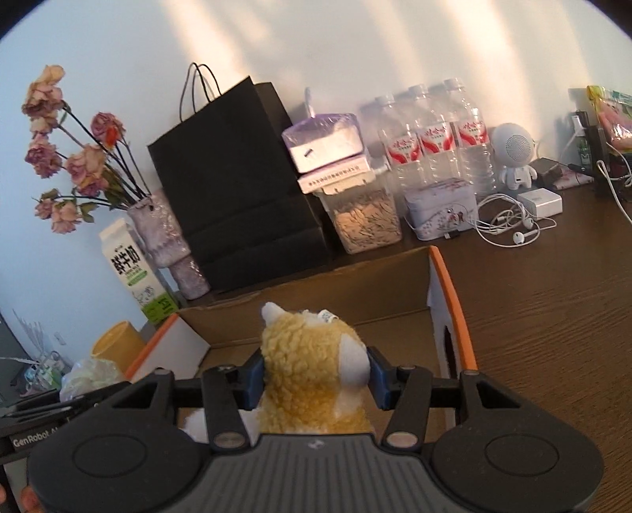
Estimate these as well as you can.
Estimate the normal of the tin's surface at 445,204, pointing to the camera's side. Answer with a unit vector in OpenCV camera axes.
(-0.11, 0.23, -0.97)
